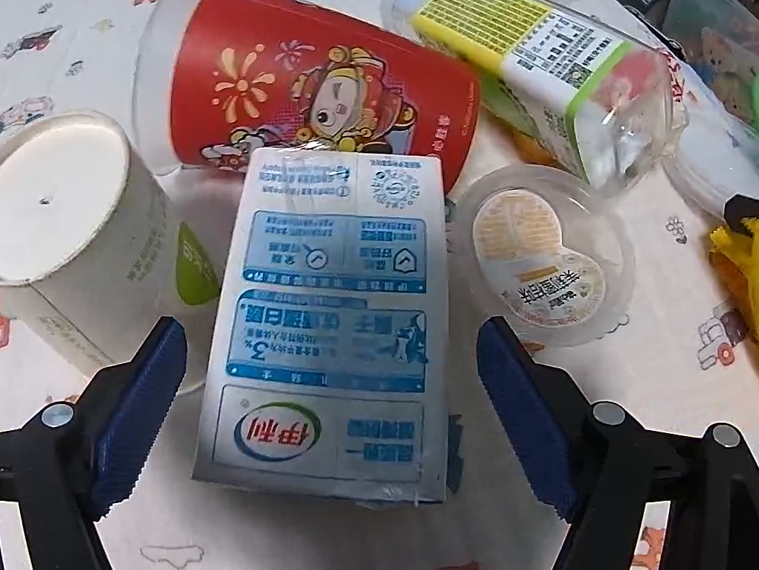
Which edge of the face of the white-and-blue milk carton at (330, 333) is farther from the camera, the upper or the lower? Upper.
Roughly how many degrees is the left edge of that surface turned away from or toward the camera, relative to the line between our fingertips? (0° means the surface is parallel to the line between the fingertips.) Away by 1 degree.
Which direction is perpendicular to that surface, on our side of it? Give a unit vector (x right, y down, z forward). (0.10, -0.38, -0.92)
